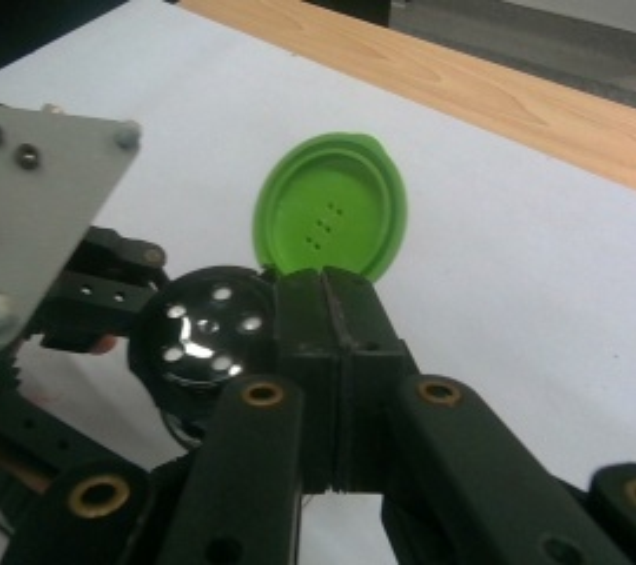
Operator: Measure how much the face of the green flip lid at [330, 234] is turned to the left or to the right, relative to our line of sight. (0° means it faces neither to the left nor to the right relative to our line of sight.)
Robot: left by 23°
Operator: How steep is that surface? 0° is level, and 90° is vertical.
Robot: 48°
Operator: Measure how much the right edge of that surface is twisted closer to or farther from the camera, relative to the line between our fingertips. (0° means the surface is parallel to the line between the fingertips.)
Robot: closer by 29°
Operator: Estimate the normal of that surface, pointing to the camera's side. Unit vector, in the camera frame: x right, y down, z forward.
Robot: x=-0.41, y=0.13, z=-0.90
